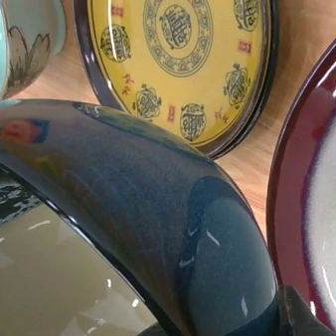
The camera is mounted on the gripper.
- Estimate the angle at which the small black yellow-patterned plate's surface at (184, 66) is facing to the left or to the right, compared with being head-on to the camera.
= left by 43°
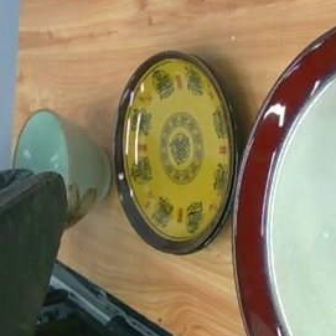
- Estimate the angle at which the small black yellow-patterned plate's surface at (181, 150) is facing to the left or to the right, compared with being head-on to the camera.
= left by 53°
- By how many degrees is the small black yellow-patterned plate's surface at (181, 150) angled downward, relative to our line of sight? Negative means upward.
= 3
